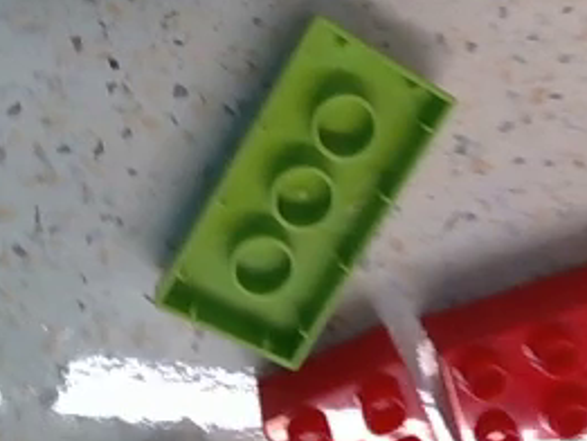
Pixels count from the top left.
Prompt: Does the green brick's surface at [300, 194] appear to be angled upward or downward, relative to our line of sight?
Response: down

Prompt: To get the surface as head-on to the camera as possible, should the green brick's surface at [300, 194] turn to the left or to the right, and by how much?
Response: turn it 5° left

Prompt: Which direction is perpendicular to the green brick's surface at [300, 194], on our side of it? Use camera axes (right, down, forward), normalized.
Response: [0.08, 0.27, -0.96]

